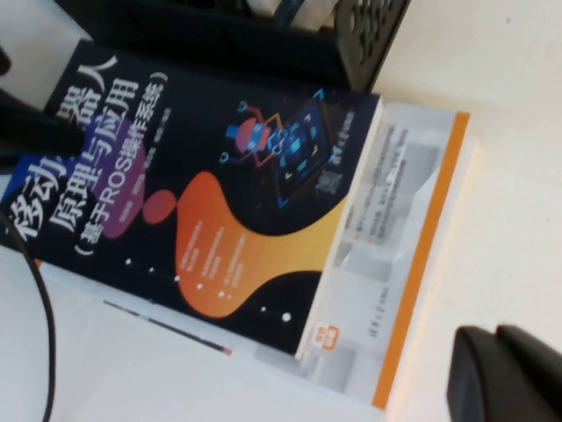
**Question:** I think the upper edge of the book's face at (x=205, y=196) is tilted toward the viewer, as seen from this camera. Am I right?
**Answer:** No.

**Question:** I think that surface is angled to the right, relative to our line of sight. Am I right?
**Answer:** No.

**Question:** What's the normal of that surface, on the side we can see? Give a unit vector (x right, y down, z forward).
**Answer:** (-0.27, -0.28, -0.92)

